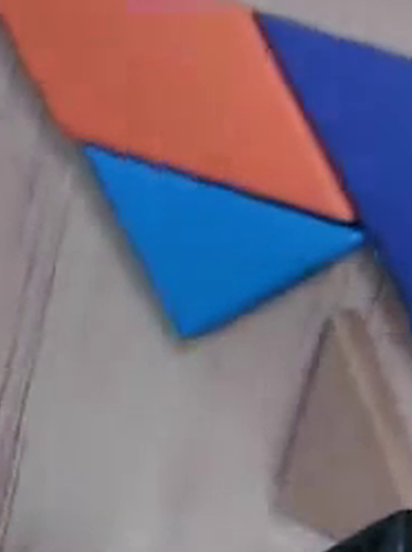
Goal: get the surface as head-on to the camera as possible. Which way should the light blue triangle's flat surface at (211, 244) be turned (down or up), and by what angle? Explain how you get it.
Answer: Normal (right, down, forward): [-0.42, 0.14, -0.90]
Result: Turn it 7° up
